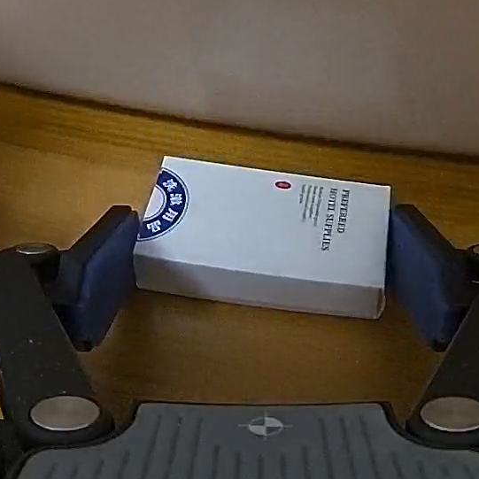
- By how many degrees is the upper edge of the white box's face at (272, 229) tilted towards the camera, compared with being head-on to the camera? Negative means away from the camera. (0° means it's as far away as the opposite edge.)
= -27
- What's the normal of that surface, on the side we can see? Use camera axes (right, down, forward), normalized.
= x=-0.08, y=-0.44, z=-0.89
